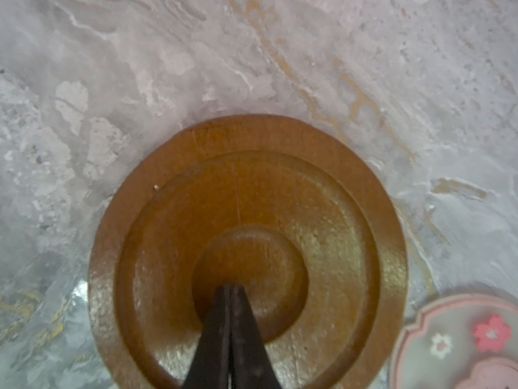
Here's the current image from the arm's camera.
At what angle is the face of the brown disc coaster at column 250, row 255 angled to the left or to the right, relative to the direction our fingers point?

to the right by 5 degrees

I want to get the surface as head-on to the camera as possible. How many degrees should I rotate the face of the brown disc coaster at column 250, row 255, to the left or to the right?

turn it to the left by 9 degrees

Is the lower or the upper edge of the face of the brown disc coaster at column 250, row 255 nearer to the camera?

the upper edge

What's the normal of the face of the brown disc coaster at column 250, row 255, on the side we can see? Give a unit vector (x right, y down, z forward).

(0.18, 0.19, -0.96)

